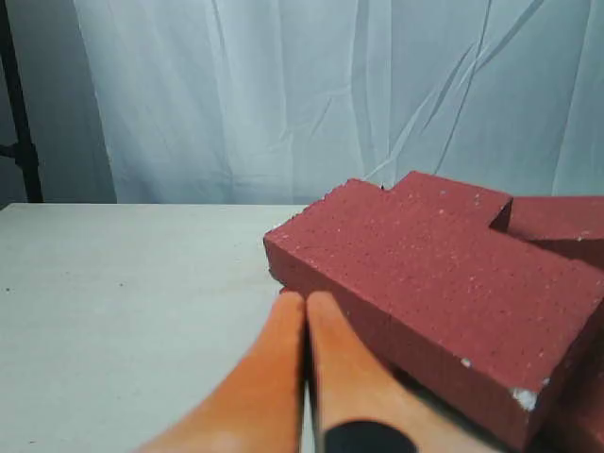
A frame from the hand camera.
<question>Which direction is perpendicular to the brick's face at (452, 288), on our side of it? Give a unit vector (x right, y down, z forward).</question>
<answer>(-0.15, -0.78, -0.60)</answer>
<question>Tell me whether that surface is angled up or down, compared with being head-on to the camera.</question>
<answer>up</answer>
